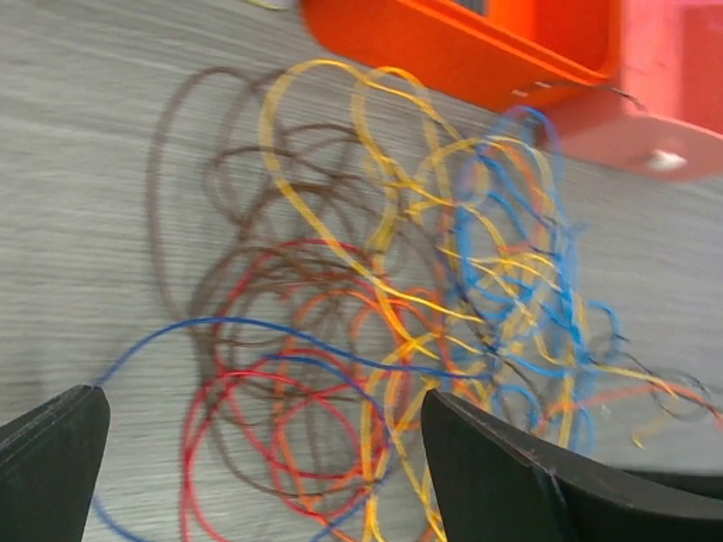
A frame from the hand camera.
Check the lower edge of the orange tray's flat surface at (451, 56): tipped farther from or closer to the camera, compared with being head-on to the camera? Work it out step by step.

Normal (right, down, forward): [-0.03, 0.99, -0.15]
Result: farther

